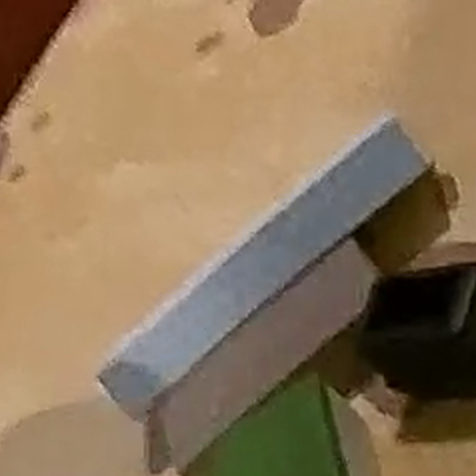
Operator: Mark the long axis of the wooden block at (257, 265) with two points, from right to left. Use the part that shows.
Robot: (411, 139) and (111, 399)
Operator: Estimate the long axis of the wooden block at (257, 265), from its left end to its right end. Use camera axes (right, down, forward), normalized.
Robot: [0.75, -0.62, -0.23]
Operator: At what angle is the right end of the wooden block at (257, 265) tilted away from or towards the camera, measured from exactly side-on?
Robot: Towards by 13°.
